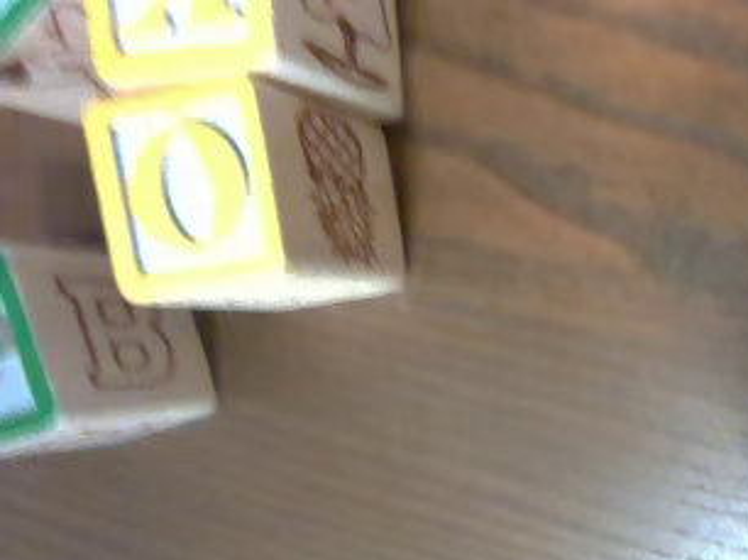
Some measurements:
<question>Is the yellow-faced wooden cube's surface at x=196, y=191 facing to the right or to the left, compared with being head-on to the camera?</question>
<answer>left</answer>
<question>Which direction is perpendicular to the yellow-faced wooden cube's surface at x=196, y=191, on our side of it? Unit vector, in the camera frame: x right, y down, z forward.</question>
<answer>(-0.57, -0.05, -0.82)</answer>
